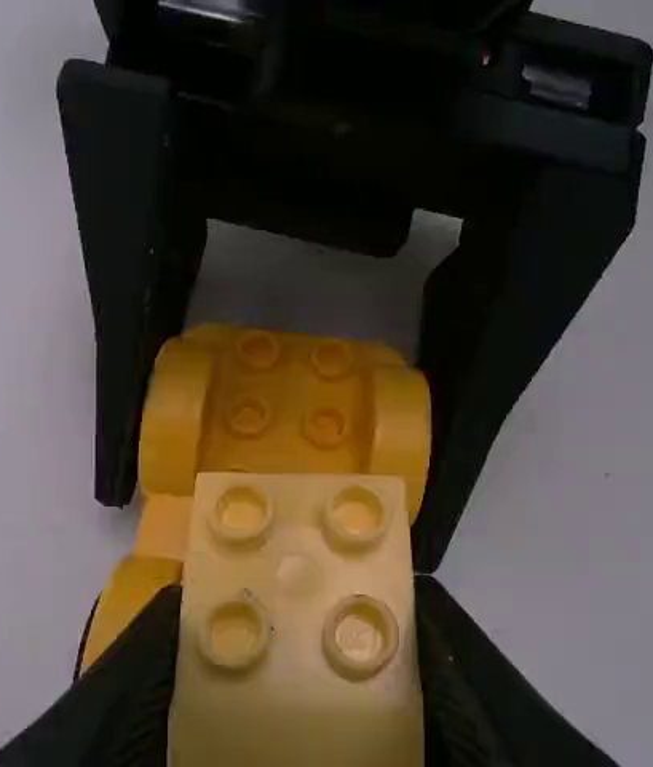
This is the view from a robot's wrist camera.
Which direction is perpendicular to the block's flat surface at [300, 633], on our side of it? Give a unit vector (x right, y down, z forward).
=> (0.04, -0.50, -0.87)
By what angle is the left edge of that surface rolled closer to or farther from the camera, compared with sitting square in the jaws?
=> 0 degrees.
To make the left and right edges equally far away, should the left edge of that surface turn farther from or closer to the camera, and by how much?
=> 0 degrees.
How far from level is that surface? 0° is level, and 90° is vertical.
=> 5 degrees.
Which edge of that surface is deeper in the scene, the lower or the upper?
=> The upper edge.
